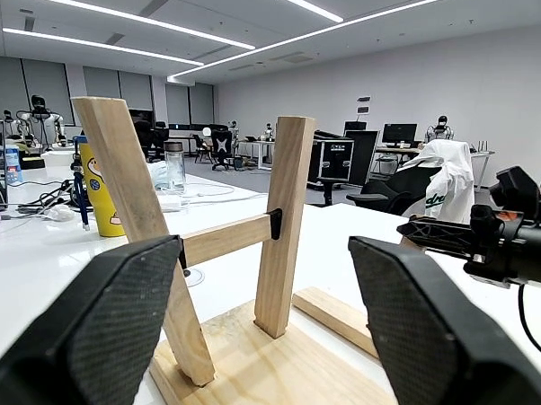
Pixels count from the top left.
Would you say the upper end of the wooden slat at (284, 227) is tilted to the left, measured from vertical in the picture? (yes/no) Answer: no
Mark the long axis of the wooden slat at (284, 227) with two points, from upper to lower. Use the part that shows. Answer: (301, 117) and (267, 336)
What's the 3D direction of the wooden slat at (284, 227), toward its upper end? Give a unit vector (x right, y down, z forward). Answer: (0.14, -0.99, -0.05)
